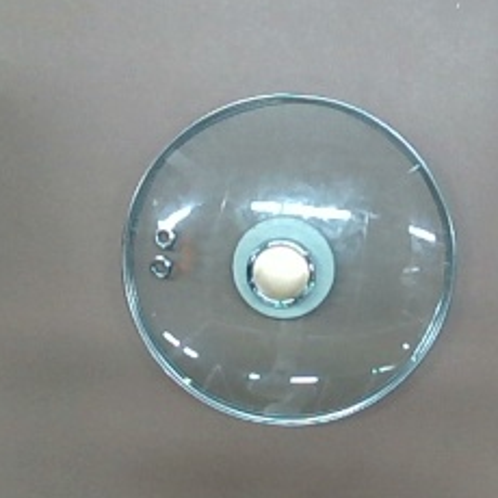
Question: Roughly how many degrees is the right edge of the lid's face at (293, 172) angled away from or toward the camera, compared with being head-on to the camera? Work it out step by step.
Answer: Normal (right, down, forward): (-0.09, 0.07, -0.99)
Result: Toward the camera by 2 degrees.

